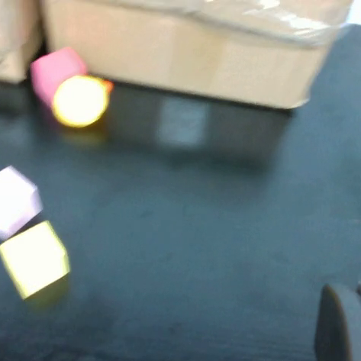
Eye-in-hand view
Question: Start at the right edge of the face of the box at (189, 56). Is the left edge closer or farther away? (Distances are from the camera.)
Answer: farther away

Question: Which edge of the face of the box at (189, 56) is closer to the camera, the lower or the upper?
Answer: upper

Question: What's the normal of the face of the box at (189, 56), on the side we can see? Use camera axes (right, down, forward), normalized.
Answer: x=-0.15, y=0.82, z=-0.56

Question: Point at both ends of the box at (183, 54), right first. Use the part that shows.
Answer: (324, 80) and (40, 26)

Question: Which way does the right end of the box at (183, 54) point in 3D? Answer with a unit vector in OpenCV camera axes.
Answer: x=0.98, y=0.19, z=0.01

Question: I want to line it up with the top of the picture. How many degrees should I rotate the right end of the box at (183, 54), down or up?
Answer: turn it 11 degrees up

